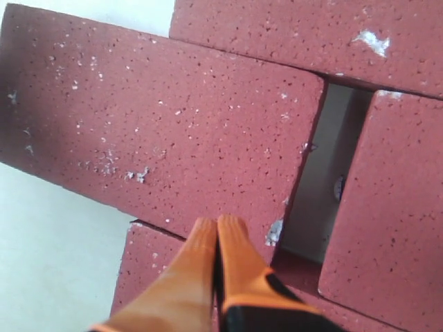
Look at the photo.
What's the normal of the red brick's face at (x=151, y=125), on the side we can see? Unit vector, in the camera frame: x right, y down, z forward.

[-0.33, 0.10, -0.94]

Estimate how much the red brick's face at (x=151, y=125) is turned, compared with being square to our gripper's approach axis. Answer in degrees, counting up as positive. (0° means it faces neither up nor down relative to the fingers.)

16

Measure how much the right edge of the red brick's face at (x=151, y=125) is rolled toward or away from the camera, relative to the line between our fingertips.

toward the camera by 20°

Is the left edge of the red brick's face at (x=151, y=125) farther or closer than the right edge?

farther

